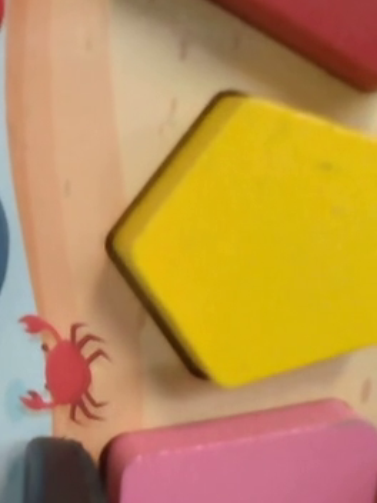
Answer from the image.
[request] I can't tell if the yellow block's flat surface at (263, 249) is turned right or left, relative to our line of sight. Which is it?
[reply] right
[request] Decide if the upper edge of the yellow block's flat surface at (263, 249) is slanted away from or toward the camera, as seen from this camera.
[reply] toward the camera
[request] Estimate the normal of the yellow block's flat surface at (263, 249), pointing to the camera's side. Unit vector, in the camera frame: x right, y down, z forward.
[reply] [0.25, 0.19, -0.95]
